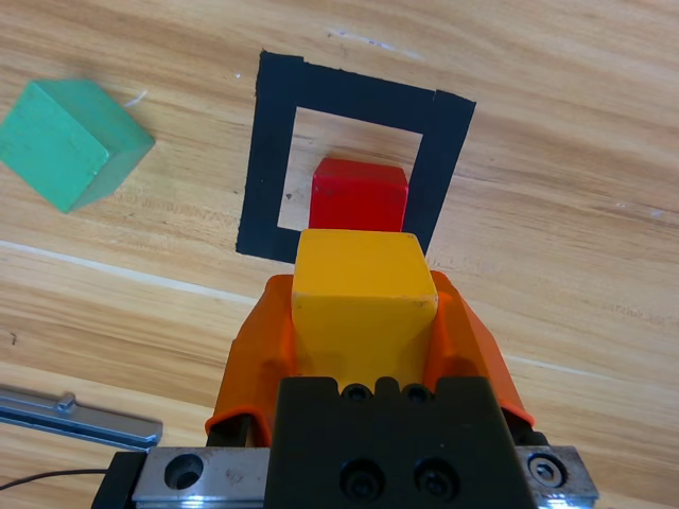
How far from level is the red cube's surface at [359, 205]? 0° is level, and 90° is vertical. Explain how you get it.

Normal (right, down, forward): (-0.04, 0.43, -0.90)
Up: (-0.07, 0.38, -0.92)
Result: 4 degrees

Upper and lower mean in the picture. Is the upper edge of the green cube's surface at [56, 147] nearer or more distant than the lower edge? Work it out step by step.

Normal (right, down, forward): (-0.06, 0.37, -0.93)
Result: nearer

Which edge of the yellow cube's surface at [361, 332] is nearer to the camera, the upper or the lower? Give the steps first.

Normal (right, down, forward): (0.00, 0.46, -0.89)
Result: upper

